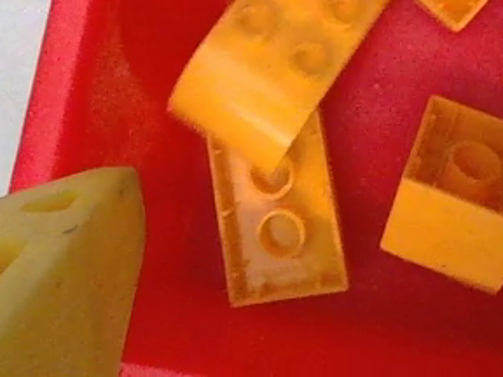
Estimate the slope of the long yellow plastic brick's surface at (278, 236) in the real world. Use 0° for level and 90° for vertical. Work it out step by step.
Normal (right, down, forward): (-0.16, 0.10, -0.98)
Up: (-0.25, 0.12, -0.96)
Result: 6 degrees
